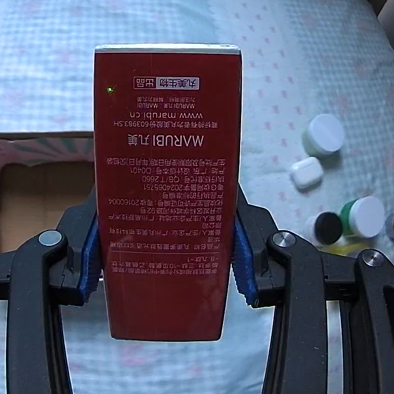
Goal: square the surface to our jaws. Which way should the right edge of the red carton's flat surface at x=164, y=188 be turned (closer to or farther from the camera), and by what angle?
0°

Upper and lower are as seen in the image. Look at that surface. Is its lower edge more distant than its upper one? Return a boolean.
true

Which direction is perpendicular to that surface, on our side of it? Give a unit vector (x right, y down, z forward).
(0.10, 0.38, -0.92)

